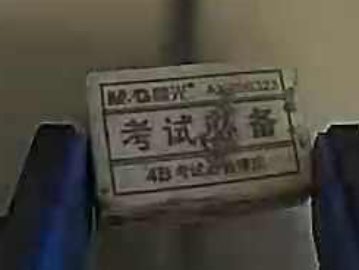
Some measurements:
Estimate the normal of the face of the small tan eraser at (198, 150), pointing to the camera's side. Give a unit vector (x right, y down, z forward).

x=0.04, y=-0.20, z=-0.98

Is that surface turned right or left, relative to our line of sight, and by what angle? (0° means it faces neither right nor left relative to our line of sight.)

3° right

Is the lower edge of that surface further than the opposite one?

no

